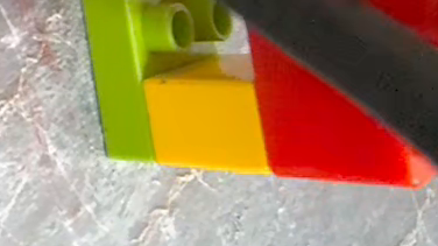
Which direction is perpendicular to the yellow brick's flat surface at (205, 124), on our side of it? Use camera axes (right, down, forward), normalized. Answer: (-0.38, 0.35, -0.86)
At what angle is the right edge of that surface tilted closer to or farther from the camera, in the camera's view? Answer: closer by 25 degrees
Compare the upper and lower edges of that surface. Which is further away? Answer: lower
